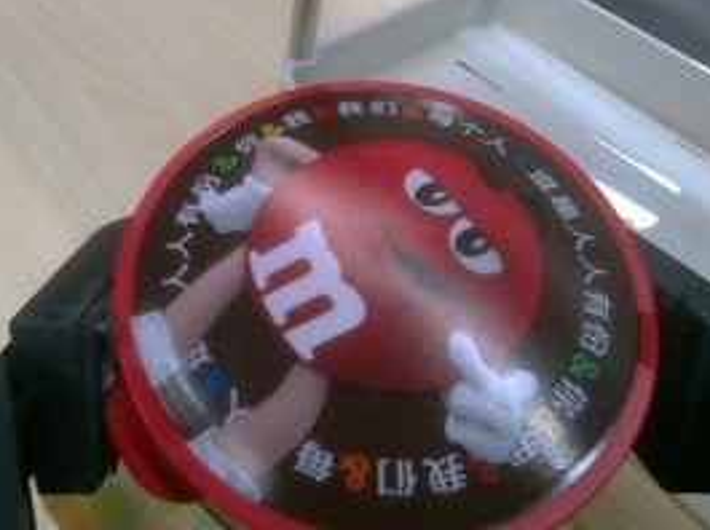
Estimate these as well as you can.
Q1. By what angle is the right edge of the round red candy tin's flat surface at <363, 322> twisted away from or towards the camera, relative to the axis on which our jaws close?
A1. 1° away from the camera

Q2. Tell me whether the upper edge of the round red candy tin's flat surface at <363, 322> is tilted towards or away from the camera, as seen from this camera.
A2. away from the camera

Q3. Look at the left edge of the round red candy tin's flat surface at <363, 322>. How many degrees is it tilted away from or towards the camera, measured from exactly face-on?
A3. 7° towards the camera

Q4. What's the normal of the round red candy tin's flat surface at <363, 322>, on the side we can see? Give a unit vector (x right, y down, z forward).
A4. x=0.10, y=-0.46, z=-0.88

